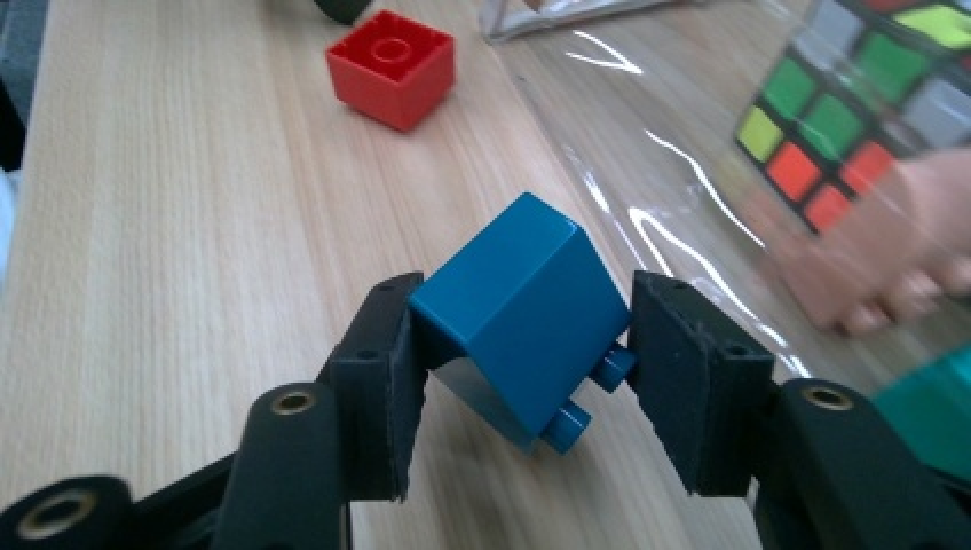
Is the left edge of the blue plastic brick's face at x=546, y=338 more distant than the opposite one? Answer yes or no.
No
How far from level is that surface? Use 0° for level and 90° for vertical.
46 deg
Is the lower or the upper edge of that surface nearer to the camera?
Upper
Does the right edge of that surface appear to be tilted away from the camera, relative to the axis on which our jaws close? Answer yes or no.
Yes
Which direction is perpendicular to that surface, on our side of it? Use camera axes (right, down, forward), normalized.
x=0.50, y=0.10, z=-0.86
